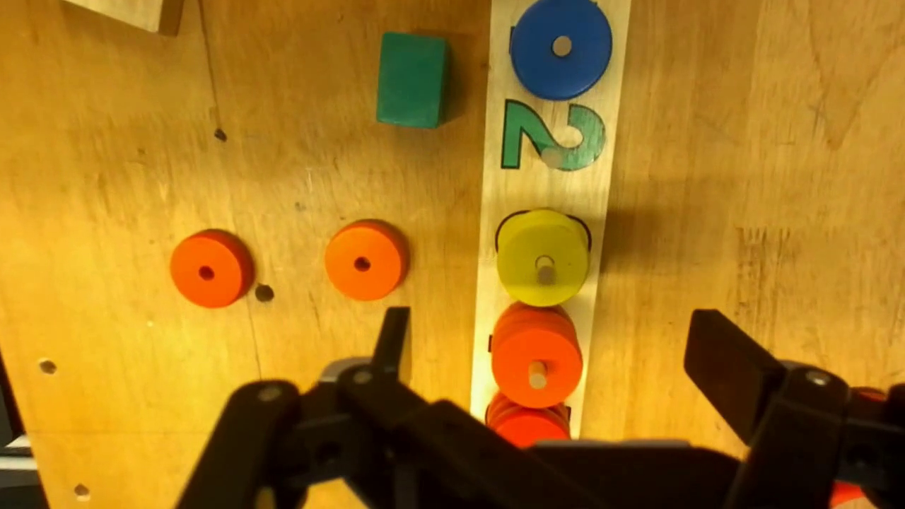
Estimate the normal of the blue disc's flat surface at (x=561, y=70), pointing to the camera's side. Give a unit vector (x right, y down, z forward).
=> (-0.09, 0.48, -0.87)
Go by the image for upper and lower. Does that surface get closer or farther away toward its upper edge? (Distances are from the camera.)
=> Closer
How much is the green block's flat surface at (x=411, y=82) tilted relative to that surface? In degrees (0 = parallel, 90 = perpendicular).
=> 13 degrees
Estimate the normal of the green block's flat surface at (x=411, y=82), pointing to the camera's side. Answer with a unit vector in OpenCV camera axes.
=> (-0.06, 0.28, -0.96)
